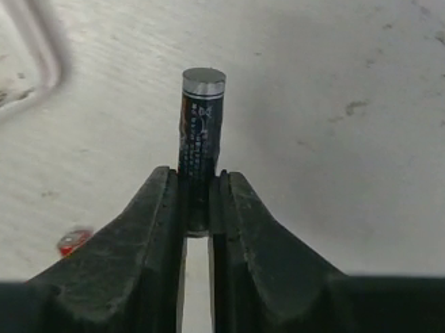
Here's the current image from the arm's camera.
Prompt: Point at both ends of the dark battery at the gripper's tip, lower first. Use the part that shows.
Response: (193,236) and (204,67)

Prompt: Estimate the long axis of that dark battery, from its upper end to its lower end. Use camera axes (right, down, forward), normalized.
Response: (-0.08, 0.91, 0.41)

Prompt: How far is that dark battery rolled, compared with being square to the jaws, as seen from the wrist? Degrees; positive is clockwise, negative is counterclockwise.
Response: 4

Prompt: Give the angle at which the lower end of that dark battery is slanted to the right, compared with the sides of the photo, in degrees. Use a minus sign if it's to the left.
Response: -4

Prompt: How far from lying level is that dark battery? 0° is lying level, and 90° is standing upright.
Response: 0°

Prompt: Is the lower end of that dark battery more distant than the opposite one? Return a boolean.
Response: True

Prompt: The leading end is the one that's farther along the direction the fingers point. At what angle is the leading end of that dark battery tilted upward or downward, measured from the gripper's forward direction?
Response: 59° upward

